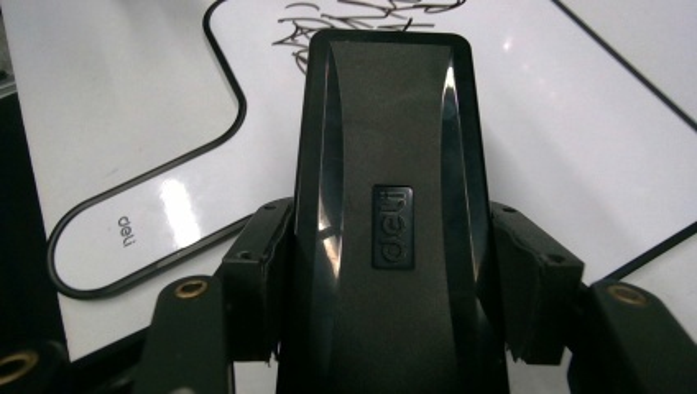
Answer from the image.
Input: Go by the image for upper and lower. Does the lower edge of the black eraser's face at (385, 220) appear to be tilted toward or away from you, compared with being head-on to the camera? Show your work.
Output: Normal (right, down, forward): [-0.02, -0.32, -0.95]
Result: Toward me
